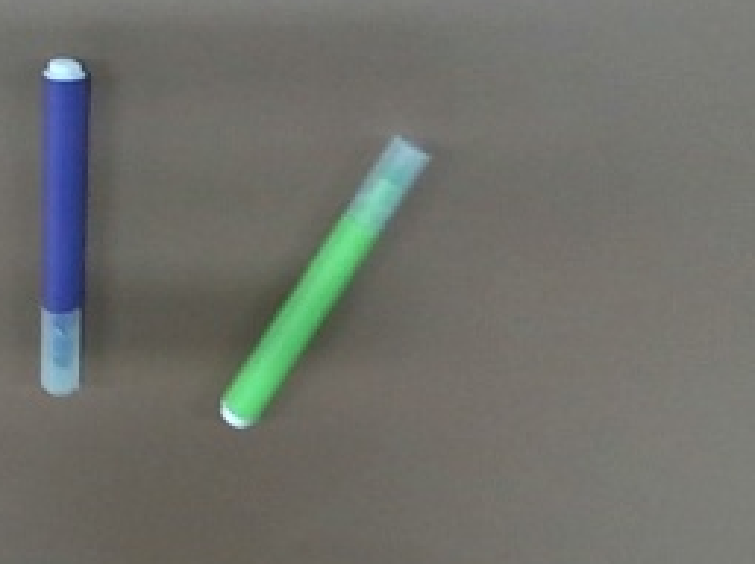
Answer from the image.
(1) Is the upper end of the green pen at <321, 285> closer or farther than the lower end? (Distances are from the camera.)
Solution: Closer.
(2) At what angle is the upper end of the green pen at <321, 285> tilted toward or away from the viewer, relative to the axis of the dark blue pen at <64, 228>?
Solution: 9° away from the viewer.
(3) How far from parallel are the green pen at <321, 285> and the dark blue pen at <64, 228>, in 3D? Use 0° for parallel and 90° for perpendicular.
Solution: 27°.
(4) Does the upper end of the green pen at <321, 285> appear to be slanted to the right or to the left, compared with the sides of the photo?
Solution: To the right.
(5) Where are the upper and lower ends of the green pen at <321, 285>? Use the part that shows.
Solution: <414, 144> and <228, 423>
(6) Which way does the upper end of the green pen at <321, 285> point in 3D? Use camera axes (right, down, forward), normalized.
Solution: x=0.55, y=-0.81, z=-0.21
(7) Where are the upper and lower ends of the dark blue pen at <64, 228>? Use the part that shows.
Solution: <68, 59> and <60, 395>
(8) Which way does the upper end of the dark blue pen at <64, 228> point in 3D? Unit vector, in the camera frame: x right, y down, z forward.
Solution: x=0.13, y=-0.92, z=-0.38
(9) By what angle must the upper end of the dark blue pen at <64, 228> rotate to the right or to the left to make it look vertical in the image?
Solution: Turn it 1° to the left.
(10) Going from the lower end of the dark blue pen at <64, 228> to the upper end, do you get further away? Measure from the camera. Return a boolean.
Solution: False
